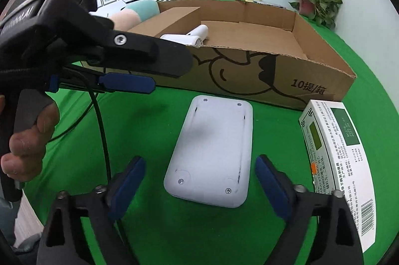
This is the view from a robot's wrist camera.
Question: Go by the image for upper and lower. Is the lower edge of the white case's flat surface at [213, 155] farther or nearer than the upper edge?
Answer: nearer

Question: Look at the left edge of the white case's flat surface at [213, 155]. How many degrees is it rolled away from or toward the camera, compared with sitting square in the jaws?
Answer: 4° away

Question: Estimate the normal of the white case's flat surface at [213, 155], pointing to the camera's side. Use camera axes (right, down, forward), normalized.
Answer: (-0.06, -0.54, -0.84)

